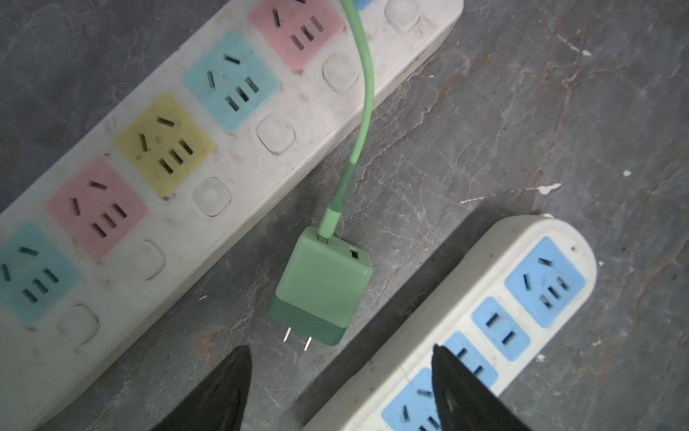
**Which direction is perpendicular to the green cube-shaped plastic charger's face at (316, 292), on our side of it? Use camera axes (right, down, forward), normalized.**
x=0.02, y=0.13, z=-0.99

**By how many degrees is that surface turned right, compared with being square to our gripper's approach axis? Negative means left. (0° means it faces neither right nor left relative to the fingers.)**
0

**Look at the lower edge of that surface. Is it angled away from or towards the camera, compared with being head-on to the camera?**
away

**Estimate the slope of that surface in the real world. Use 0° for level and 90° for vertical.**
7°

